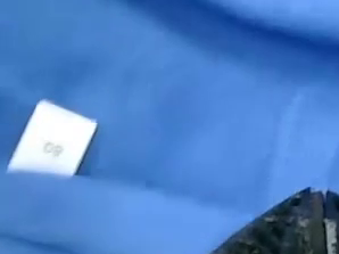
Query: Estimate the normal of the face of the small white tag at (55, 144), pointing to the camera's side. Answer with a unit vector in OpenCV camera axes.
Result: (-0.14, 0.07, -0.99)
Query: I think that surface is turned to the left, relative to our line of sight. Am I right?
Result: Yes
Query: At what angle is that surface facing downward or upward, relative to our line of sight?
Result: Downward by 6 deg
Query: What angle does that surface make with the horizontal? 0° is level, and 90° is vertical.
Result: 4 deg
